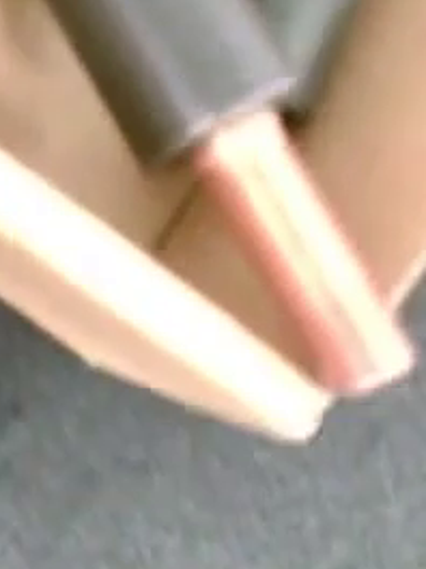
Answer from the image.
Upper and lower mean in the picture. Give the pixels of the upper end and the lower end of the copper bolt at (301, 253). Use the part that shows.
(227, 123) and (377, 387)
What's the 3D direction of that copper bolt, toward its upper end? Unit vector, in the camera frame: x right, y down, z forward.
(-0.47, -0.87, -0.15)
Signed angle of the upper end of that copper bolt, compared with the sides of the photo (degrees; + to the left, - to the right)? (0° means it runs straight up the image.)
29
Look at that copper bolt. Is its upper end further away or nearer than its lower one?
Nearer
